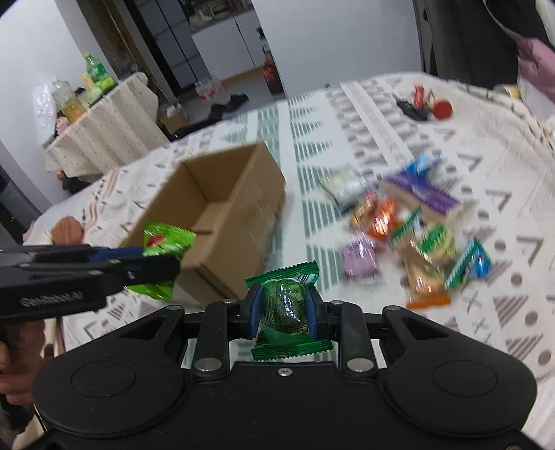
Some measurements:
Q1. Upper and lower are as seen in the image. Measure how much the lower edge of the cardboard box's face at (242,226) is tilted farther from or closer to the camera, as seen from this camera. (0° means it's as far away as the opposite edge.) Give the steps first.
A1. Normal (right, down, forward): [0.89, -0.09, -0.46]
Result: Closer by 9°

